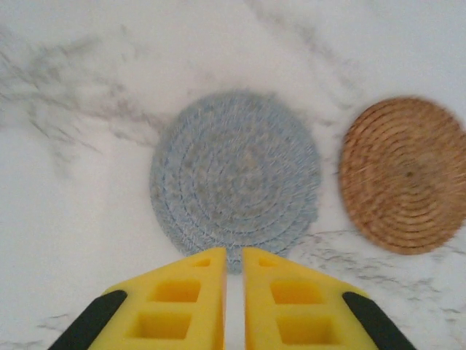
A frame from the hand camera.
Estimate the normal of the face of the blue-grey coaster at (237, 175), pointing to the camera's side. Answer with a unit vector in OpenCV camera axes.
[0.19, -0.01, -0.98]
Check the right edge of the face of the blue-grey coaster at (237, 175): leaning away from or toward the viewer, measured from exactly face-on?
away
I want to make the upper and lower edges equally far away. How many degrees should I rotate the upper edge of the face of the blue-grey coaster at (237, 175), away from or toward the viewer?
turn it toward the viewer by 1 degree
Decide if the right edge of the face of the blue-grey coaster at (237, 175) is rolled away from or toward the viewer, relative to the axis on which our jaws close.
away
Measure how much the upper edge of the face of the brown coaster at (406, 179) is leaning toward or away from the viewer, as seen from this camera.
away by 1 degree
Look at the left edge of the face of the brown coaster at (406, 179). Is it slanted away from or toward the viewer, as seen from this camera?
toward
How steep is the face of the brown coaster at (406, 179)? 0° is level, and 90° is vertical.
0 degrees
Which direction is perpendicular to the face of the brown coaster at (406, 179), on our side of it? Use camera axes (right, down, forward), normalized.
[0.18, -0.02, -0.98]
